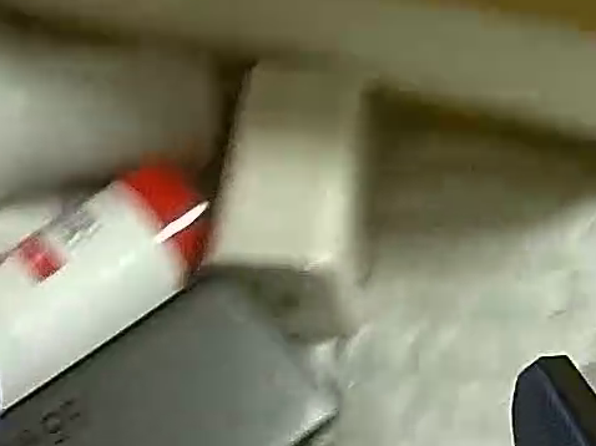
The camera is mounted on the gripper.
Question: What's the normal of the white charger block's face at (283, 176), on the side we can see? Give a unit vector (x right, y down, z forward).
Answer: x=-0.11, y=-0.41, z=-0.91

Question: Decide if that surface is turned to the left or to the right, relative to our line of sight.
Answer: Left

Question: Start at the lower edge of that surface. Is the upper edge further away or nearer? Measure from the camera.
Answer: Further away

